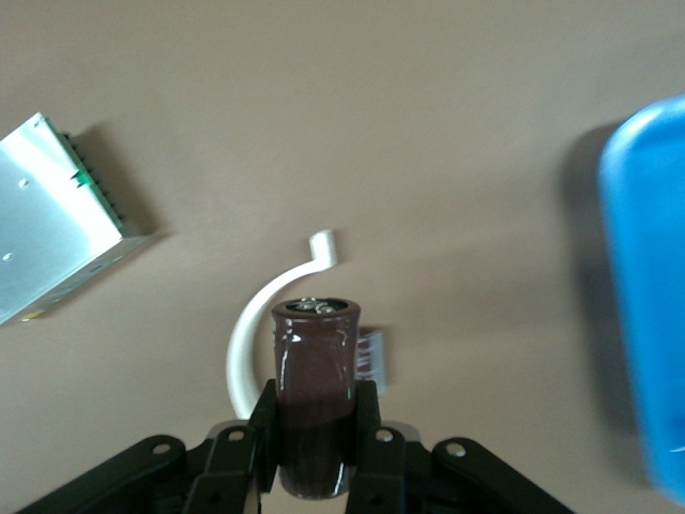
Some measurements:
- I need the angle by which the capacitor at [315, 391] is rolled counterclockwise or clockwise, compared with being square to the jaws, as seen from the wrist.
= Clockwise by 2 deg
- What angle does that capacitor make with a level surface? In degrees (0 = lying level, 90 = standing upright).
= 3 deg
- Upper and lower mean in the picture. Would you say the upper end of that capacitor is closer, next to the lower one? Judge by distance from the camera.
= Yes
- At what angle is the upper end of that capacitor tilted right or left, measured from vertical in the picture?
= 0 deg
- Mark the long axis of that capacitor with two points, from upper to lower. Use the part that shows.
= [315, 297] and [315, 498]
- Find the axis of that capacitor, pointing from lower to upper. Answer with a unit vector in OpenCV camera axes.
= x=0.01, y=-1.00, z=-0.08
